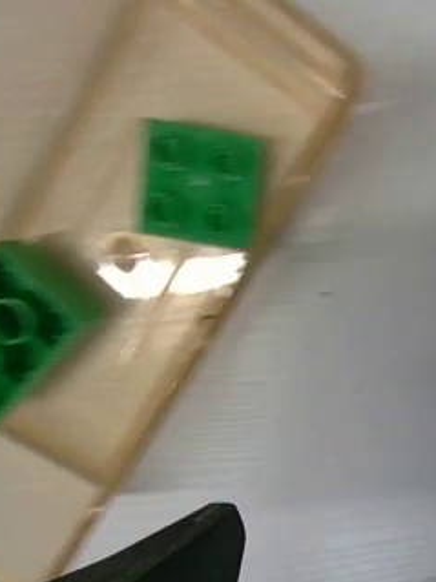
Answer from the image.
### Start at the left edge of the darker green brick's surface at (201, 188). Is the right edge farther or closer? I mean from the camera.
Closer.

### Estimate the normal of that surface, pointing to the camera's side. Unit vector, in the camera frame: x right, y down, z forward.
(-0.14, 0.05, -0.99)

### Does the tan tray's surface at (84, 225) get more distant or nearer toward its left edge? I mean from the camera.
More distant.

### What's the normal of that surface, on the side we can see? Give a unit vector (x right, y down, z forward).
(-0.19, 0.10, -0.98)

